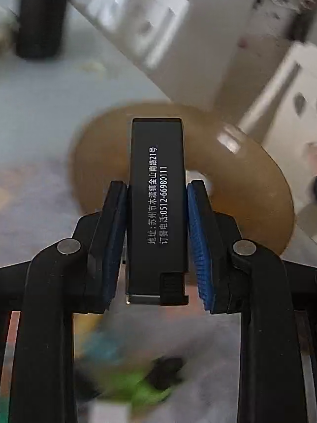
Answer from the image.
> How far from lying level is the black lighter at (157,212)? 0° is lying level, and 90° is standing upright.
17°
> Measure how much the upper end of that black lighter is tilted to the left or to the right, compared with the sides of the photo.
0°
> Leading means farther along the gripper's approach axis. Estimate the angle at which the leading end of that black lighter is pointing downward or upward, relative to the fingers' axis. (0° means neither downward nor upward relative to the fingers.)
Up by 37°
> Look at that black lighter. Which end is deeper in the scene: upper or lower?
Upper
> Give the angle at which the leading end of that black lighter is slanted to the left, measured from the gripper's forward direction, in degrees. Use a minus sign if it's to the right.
-1
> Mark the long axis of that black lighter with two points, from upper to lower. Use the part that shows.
(157,117) and (156,305)
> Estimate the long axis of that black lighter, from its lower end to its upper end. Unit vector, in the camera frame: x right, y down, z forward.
[0.00, -0.94, 0.33]
